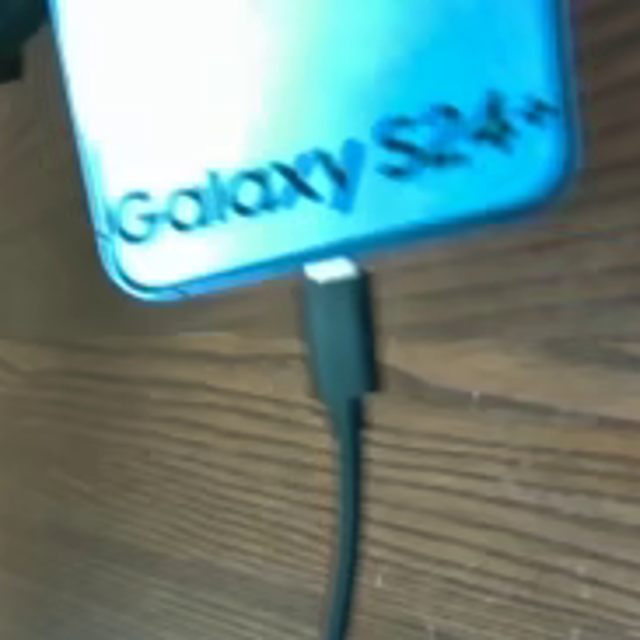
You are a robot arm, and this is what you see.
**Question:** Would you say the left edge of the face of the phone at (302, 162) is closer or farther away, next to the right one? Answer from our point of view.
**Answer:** farther away

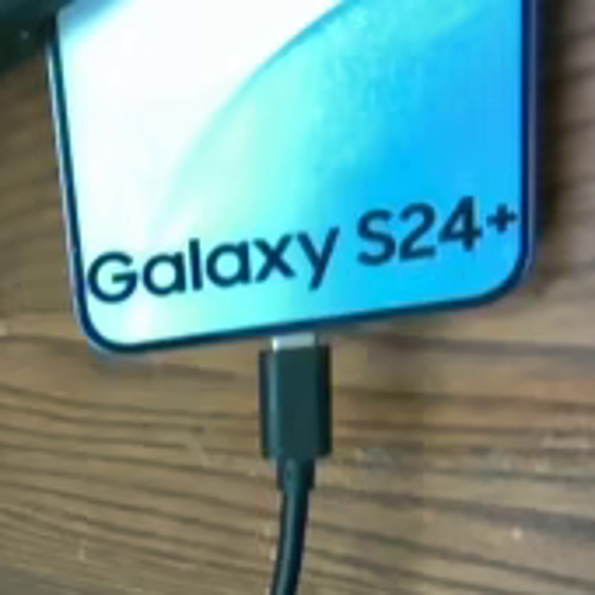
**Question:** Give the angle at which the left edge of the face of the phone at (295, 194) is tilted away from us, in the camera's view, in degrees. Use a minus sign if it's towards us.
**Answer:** -2

